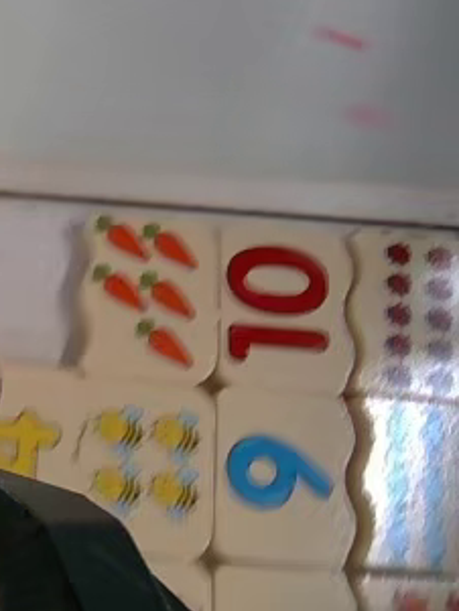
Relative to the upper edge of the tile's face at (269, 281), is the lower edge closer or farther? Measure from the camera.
Closer.
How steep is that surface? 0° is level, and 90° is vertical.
2°.
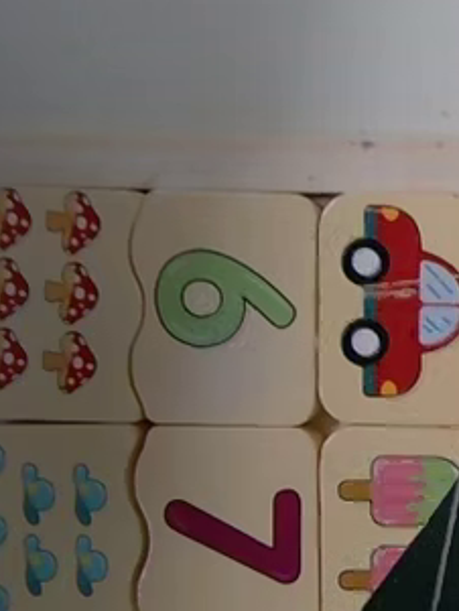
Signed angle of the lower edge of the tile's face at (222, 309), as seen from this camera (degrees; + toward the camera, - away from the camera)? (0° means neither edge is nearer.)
2
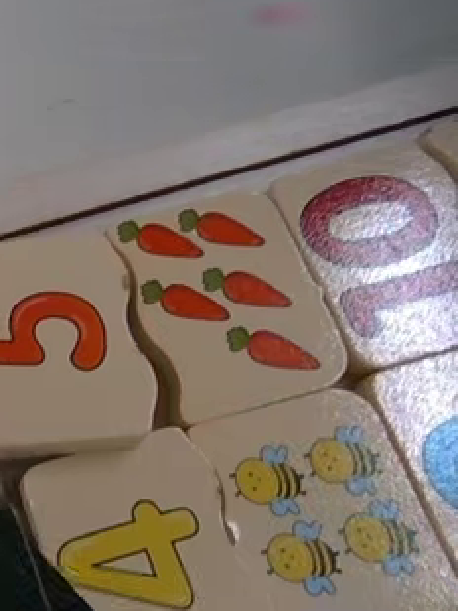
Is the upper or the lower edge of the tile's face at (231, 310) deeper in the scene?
The upper edge.
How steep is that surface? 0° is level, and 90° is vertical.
2°.
